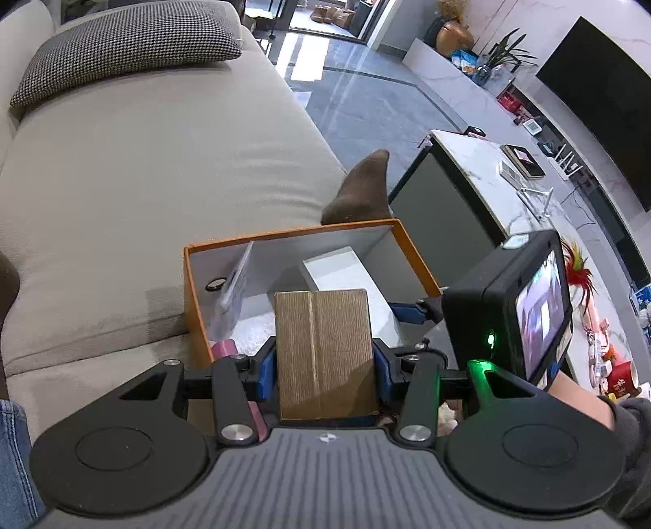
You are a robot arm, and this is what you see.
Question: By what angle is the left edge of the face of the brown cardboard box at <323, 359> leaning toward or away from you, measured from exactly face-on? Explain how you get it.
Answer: Normal (right, down, forward): x=0.03, y=-0.28, z=-0.96
Result: toward me by 1°

